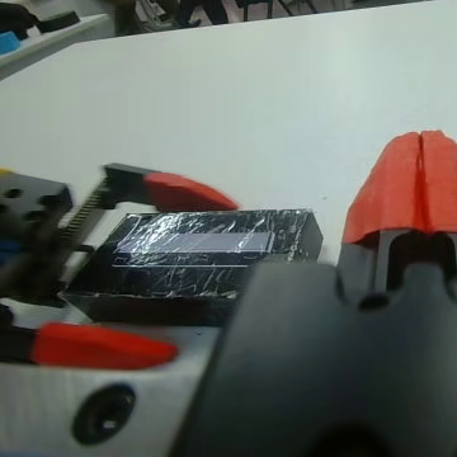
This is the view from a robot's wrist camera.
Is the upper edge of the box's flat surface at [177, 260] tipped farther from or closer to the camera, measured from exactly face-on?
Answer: Farther.
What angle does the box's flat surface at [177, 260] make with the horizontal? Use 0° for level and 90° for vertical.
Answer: 7 deg.
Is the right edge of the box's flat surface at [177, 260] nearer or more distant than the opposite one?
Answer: Nearer.
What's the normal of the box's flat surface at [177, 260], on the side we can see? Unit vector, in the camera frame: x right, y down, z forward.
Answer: [-0.42, -0.63, -0.66]
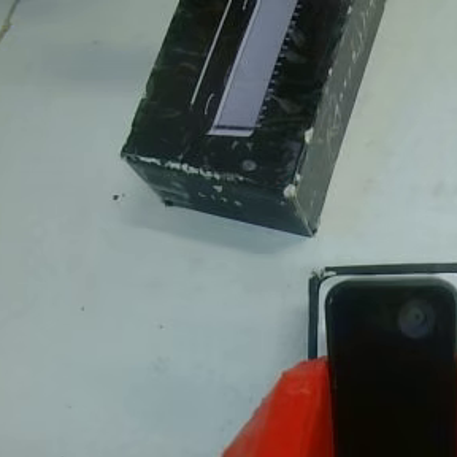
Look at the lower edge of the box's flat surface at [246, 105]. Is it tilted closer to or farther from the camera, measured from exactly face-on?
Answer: Closer.
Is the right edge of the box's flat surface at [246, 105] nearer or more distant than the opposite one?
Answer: Nearer.
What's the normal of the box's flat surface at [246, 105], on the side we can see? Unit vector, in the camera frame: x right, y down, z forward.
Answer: [-0.37, -0.42, -0.83]
